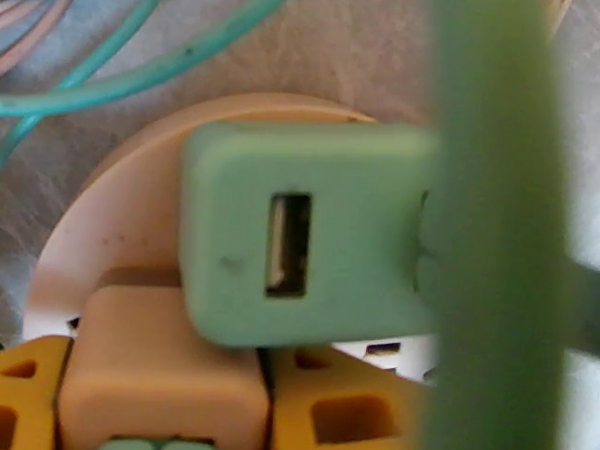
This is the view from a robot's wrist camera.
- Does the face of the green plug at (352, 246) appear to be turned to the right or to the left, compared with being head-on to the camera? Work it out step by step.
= Normal (right, down, forward): (0.11, 0.21, -0.97)
Result: To the right
